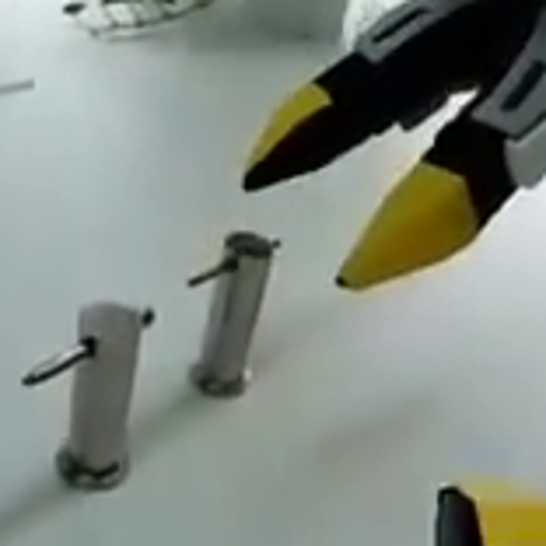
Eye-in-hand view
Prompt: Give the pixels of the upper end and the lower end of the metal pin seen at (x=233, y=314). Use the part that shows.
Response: (x=250, y=232) and (x=214, y=396)

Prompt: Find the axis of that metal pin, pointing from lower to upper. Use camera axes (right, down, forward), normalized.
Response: x=0.18, y=-0.85, z=-0.49

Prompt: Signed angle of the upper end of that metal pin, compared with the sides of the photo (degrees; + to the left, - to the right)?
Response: -12

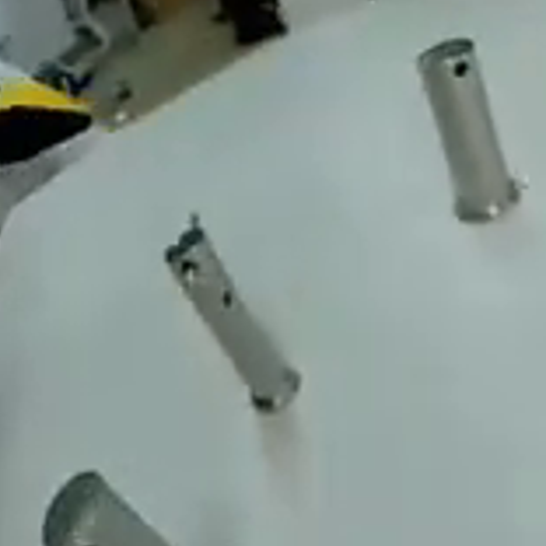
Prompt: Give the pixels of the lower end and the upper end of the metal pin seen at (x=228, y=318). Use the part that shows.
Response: (x=285, y=401) and (x=175, y=232)

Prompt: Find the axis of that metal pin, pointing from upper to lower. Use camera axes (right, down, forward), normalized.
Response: x=0.45, y=0.73, z=0.51

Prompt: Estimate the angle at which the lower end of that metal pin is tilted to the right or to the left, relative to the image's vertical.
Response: right by 33°

